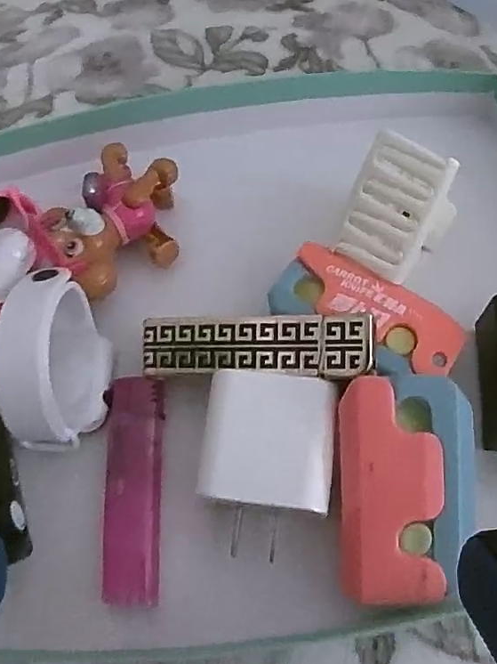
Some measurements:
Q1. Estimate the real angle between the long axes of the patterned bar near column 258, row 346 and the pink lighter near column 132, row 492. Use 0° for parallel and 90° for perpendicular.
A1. 83 deg.

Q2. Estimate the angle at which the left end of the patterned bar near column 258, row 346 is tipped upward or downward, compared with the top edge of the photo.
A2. 0 deg.

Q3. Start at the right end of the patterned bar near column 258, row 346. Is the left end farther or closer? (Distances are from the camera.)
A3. Farther.

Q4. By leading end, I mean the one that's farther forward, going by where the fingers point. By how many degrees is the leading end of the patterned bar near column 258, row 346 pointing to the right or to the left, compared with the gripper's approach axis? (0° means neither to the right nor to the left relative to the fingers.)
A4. To the left by 70 deg.

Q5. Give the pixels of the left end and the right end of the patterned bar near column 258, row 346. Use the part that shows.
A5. column 142, row 346 and column 375, row 346

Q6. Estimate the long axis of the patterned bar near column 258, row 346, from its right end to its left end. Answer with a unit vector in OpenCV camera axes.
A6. (-0.95, 0.01, 0.31)

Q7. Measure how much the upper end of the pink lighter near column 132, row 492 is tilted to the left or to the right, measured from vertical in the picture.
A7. To the right by 3 deg.

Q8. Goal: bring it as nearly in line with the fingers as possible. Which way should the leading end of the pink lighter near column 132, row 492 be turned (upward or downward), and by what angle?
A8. Turn it downward by 54 deg.

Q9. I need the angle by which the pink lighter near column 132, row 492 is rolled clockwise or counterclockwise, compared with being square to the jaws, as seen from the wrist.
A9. Clockwise by 1 deg.

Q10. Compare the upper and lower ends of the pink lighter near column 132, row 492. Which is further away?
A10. The upper end.

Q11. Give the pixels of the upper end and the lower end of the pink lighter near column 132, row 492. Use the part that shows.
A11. column 138, row 376 and column 128, row 607

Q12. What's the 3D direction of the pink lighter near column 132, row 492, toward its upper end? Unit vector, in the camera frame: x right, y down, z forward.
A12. (0.00, -0.91, 0.42)

